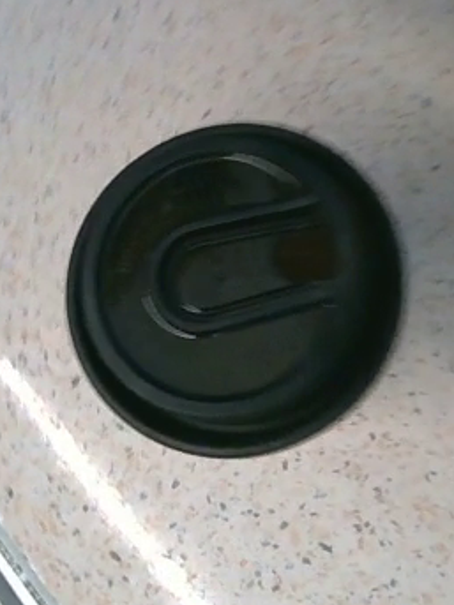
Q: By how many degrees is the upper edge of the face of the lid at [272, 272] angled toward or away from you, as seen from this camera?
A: away by 13°
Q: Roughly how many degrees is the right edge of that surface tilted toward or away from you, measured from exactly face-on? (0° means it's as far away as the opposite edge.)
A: toward by 12°
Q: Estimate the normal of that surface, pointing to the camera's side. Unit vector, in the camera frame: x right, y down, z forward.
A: x=-0.26, y=-0.18, z=-0.95
